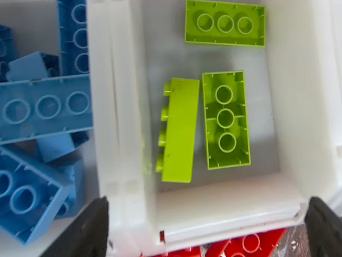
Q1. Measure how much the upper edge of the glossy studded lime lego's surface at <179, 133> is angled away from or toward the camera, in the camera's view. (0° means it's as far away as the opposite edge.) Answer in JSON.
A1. {"direction": "toward", "degrees": 9}

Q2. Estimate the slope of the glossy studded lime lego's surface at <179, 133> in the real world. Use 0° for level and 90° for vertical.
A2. 2 degrees

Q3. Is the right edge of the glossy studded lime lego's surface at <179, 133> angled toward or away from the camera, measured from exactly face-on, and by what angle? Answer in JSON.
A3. {"direction": "away", "degrees": 1}

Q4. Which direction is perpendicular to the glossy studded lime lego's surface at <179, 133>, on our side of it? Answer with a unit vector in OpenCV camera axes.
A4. (0.00, 0.15, -0.99)

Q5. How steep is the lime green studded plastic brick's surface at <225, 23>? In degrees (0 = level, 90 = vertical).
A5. 6 degrees

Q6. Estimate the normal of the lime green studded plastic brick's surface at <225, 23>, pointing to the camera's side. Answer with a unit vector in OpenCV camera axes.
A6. (0.02, 0.23, -0.97)

